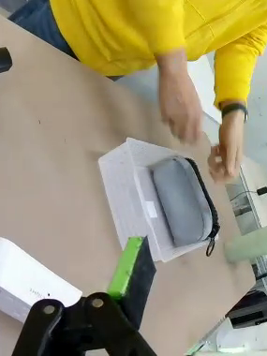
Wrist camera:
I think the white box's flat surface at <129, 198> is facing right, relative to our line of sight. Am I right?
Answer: Nope.
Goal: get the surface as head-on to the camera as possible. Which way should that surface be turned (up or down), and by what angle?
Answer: Turn it up by 5 degrees.
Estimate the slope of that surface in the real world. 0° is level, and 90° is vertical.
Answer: 81 degrees.
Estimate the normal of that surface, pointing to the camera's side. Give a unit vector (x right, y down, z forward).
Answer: x=-0.65, y=0.01, z=-0.76
